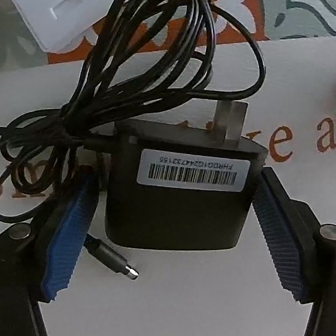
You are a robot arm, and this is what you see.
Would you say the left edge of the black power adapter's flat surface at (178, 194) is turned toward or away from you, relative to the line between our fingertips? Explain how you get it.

Normal (right, down, forward): x=0.17, y=0.41, z=-0.89
Line between the fingertips: x=1.00, y=0.01, z=-0.01
Result: Toward me

